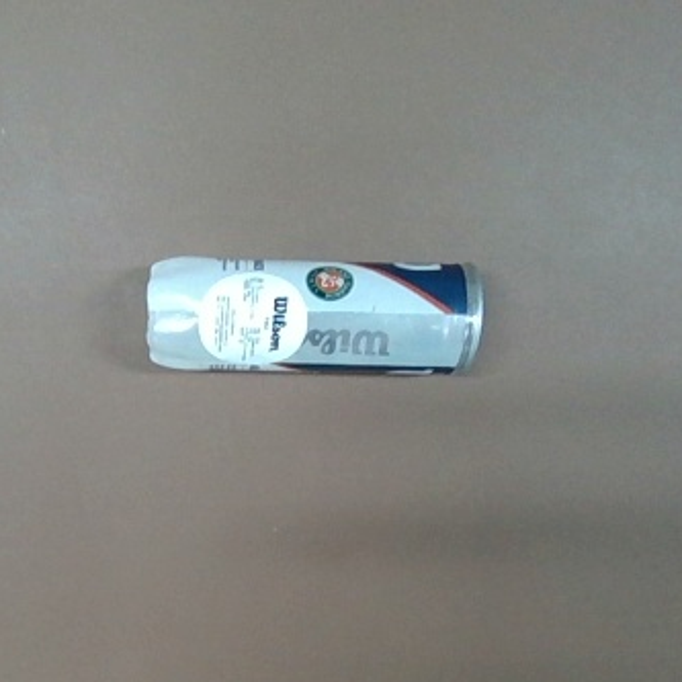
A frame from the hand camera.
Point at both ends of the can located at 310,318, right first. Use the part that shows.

481,322 and 147,315

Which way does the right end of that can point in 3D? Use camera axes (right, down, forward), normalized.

x=0.99, y=0.04, z=0.14

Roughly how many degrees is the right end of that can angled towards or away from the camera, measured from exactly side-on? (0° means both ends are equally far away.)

away from the camera by 6°

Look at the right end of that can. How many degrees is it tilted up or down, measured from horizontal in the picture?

down by 1°

